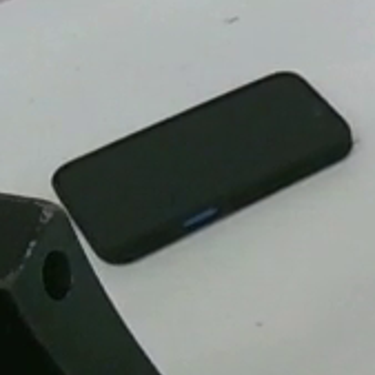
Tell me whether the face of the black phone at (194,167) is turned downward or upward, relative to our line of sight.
up
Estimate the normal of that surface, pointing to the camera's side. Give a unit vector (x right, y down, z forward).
x=-0.23, y=-0.70, z=-0.67
